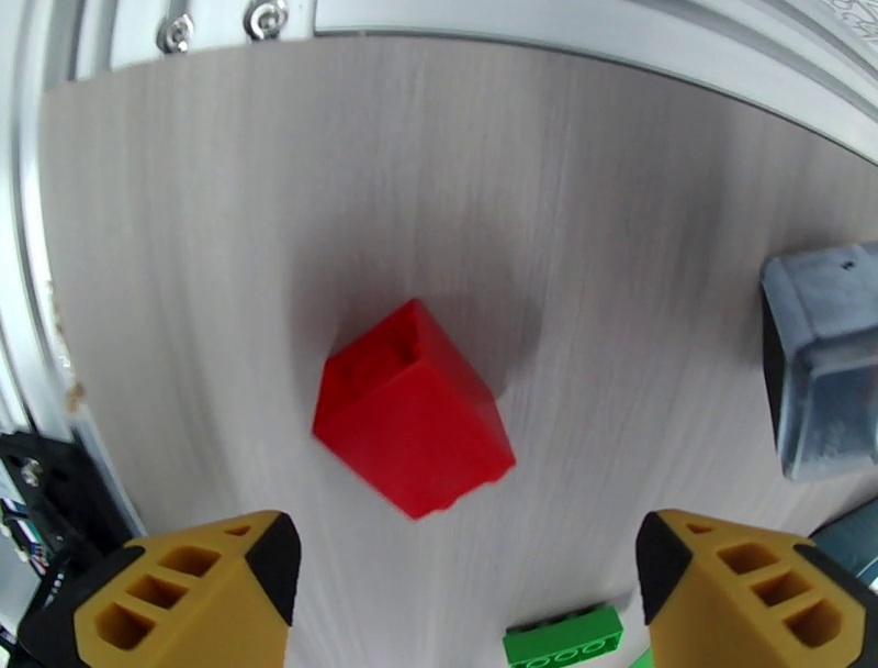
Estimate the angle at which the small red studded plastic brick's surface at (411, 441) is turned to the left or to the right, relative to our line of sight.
Right by 3°.
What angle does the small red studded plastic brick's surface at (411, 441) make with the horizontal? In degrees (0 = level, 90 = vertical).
2°.
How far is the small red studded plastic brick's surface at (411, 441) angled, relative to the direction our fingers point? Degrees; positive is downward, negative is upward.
-5
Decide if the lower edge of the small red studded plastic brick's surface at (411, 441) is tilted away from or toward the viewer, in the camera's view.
Away.
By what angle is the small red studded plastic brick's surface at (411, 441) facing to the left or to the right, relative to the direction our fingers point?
Right by 7°.
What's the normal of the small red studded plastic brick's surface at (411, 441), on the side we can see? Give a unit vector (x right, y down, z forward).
[0.09, 0.39, -0.91]
